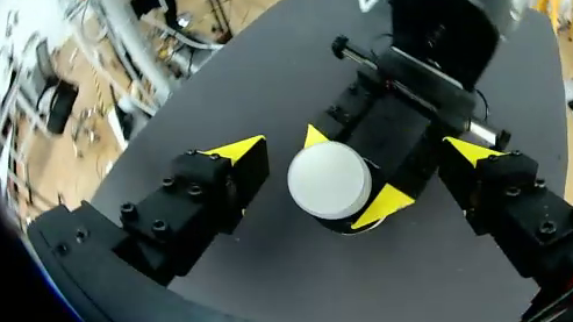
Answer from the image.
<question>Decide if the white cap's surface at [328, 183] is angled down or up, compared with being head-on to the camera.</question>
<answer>up</answer>
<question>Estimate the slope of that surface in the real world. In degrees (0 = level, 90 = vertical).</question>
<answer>7°</answer>
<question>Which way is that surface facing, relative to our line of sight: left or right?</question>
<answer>left</answer>
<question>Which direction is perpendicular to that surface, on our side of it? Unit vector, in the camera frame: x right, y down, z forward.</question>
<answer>[-0.30, -0.25, -0.92]</answer>
